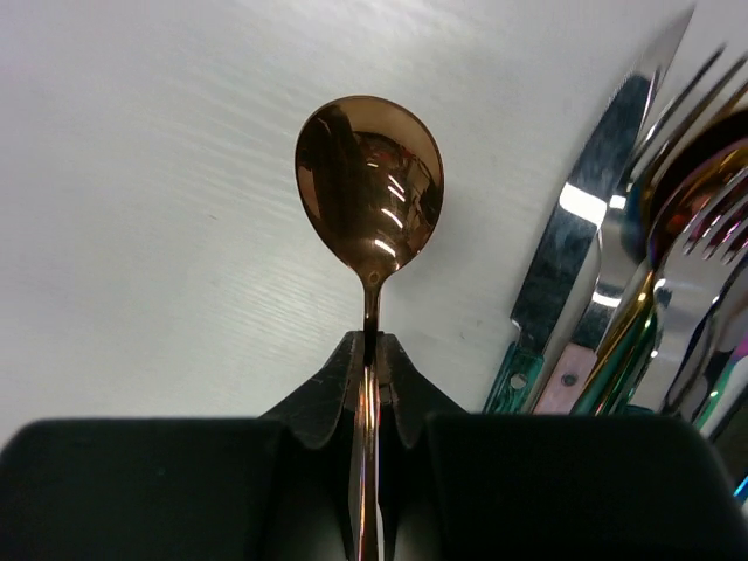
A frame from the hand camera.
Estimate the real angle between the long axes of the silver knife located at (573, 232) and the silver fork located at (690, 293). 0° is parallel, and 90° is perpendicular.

10 degrees

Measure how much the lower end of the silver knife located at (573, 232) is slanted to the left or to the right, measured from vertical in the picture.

to the left by 23 degrees

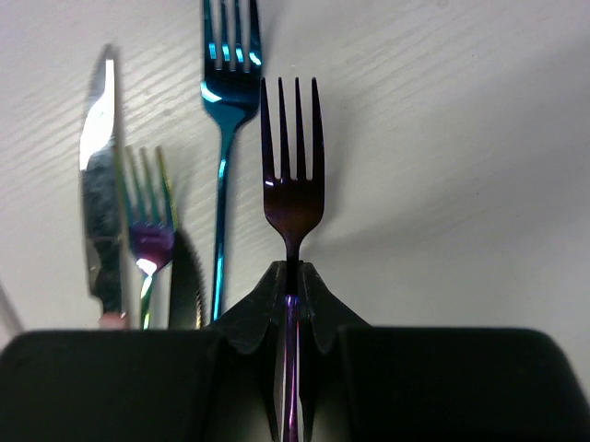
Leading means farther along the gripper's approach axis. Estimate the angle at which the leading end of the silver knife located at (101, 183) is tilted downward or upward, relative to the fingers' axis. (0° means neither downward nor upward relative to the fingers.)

upward by 56 degrees

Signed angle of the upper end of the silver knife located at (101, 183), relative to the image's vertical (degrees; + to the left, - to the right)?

1

